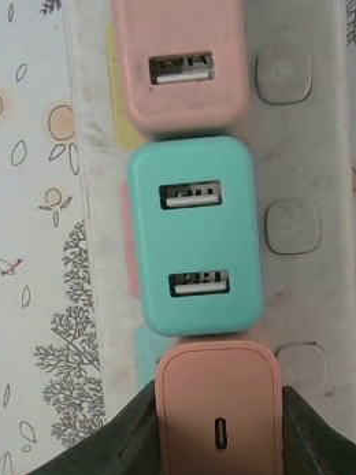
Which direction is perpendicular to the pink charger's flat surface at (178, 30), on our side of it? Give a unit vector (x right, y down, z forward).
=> (-0.12, 0.04, -0.99)
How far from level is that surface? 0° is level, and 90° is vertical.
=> 3°
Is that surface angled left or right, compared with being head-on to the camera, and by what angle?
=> 6° left
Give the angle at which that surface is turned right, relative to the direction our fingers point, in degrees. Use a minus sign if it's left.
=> -1
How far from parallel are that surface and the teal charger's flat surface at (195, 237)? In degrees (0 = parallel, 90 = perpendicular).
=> 3°
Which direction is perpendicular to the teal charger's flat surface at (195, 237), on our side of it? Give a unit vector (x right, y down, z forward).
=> (-0.10, -0.01, -1.00)
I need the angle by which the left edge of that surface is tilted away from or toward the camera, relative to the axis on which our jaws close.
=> 0°
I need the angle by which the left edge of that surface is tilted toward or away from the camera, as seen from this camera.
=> 4° away
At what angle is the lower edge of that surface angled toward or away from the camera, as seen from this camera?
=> 1° toward
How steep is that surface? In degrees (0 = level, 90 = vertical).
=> 1°
